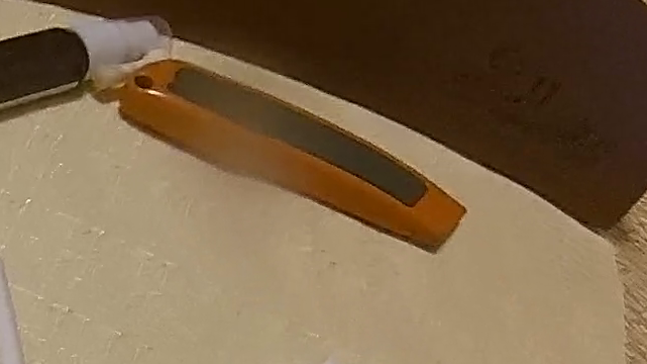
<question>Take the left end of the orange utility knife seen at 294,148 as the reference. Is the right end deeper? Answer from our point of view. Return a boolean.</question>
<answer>True</answer>
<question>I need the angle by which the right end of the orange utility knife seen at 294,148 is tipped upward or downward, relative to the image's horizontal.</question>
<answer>25° downward.</answer>
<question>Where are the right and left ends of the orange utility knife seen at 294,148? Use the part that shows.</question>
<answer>457,232 and 122,79</answer>
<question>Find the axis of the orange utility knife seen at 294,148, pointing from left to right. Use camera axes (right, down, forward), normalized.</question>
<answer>(0.88, 0.36, 0.31)</answer>
